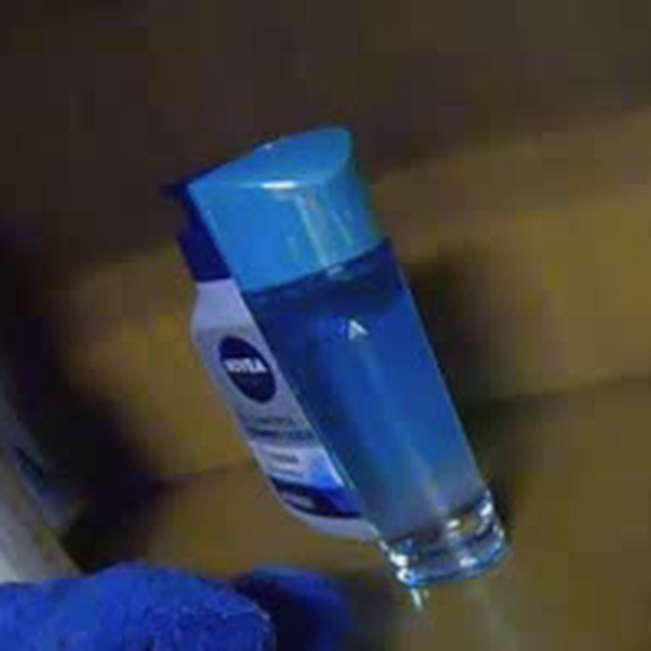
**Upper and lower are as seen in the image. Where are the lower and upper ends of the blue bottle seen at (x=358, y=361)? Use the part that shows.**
(x=465, y=574) and (x=264, y=146)

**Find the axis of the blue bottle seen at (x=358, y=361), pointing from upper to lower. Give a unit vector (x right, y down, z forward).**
[0.38, 0.86, 0.34]

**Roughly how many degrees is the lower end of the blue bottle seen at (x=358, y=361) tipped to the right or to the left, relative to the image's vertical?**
to the right by 25 degrees

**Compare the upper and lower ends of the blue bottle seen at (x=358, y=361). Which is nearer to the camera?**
the upper end

